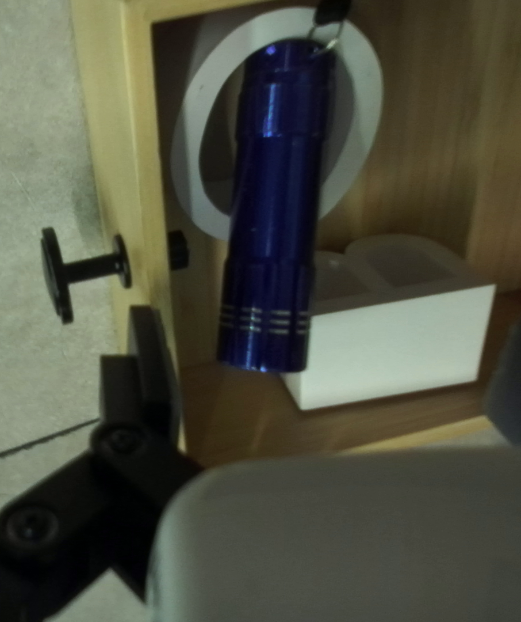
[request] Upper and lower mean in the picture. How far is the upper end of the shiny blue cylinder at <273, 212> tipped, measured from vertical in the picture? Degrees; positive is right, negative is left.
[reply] 6
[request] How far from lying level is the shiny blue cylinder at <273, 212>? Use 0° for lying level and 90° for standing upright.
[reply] 21°
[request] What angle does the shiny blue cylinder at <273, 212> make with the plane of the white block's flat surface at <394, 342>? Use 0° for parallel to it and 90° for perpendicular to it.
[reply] 21°
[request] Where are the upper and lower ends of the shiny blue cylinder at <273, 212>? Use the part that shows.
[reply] <290, 39> and <258, 370>
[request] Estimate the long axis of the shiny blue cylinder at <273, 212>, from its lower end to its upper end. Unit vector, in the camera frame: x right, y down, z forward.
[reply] [0.09, -0.99, -0.10]
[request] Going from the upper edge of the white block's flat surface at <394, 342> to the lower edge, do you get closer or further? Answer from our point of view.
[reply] further
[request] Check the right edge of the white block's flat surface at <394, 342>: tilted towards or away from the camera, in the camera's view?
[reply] away
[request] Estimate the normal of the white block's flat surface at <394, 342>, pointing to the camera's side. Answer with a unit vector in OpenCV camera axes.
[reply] [0.30, 0.48, -0.83]
